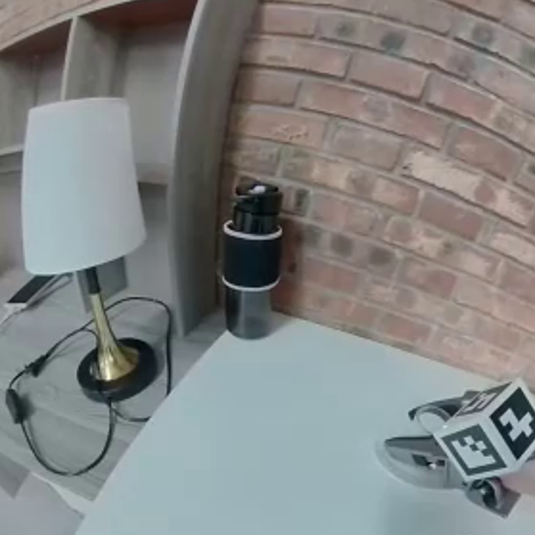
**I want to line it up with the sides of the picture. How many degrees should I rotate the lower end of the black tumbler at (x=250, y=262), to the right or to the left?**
turn it 4 degrees right

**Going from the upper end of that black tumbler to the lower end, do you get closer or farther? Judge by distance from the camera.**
farther

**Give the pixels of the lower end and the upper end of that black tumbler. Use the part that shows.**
(x=248, y=338) and (x=259, y=183)

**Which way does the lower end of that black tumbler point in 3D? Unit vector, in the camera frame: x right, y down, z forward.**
x=-0.09, y=0.94, z=0.34

